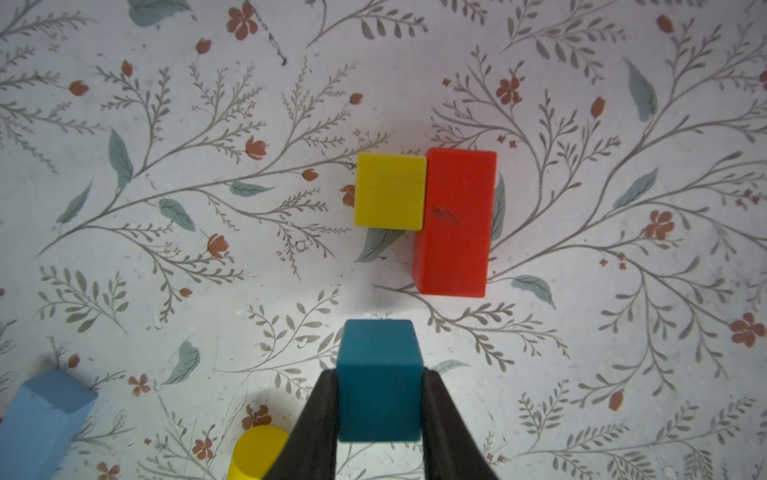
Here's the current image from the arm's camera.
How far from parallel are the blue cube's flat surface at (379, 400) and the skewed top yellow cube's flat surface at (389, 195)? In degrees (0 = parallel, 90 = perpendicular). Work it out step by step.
Normal (right, down, forward): (0.03, 0.08, -1.00)
Other normal: (-0.01, 0.09, -1.00)
Result: 2 degrees

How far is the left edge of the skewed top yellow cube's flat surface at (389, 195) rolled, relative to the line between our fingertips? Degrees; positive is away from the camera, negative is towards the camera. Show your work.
Normal (right, down, forward): (-0.01, 0.09, -1.00)
Line between the fingertips: (1.00, 0.00, 0.02)
Result: 2

